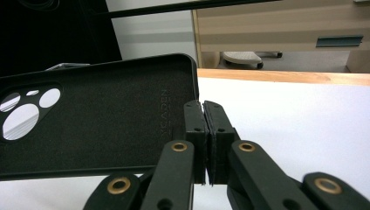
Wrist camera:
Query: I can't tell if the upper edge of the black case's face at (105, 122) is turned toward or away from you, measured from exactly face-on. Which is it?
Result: Away.
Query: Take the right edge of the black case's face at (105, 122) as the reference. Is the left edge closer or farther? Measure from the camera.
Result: Farther.
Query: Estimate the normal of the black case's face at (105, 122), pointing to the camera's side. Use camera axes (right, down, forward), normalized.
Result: x=-0.17, y=-0.60, z=-0.78
